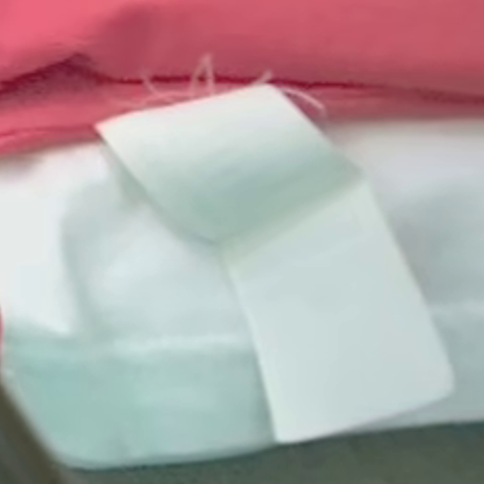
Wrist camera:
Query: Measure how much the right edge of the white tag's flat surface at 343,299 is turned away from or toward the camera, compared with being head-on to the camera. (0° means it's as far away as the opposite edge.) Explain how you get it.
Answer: Normal (right, down, forward): (-0.56, -0.28, -0.78)
Result: 32° toward the camera
